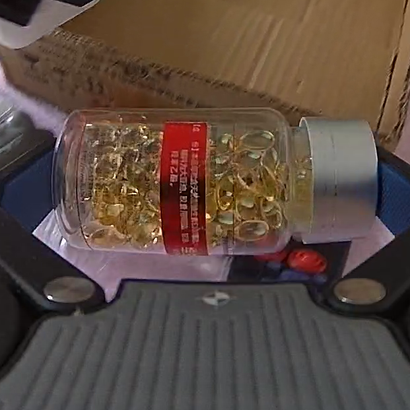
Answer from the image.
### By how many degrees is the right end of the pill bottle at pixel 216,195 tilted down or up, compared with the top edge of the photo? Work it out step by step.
Ends: right 378,186; left 54,193
Result: 1° up

